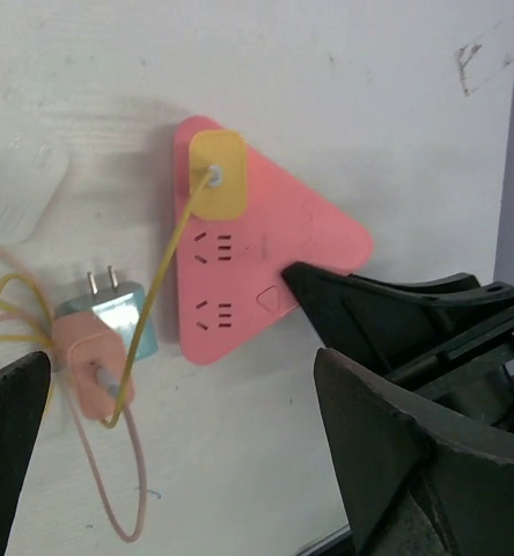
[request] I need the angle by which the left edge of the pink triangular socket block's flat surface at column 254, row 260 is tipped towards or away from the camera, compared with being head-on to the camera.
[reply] Towards by 1°.
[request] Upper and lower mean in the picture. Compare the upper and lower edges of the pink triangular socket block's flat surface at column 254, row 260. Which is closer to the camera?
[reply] Upper.
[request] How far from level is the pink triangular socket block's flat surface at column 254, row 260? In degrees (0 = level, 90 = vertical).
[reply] 36°.
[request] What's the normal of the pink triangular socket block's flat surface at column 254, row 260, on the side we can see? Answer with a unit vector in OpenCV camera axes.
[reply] (0.02, 0.23, -0.97)
